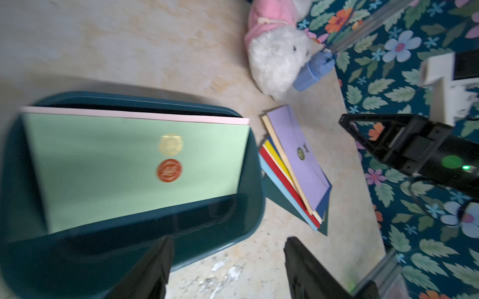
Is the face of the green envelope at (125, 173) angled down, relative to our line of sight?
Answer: Yep
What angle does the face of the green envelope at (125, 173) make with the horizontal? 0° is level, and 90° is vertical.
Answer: 34°
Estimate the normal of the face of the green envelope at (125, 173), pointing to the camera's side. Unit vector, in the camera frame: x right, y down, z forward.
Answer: (0.56, 0.34, -0.76)
